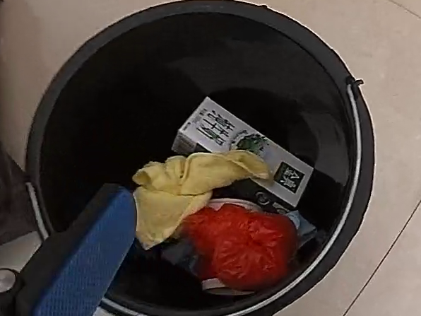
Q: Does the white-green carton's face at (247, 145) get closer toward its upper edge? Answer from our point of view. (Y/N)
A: N
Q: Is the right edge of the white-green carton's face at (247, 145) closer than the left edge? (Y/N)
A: N
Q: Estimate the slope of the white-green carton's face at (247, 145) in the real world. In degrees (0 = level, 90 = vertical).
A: 27°
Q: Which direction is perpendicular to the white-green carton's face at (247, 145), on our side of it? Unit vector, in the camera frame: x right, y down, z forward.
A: (0.28, -0.47, -0.84)
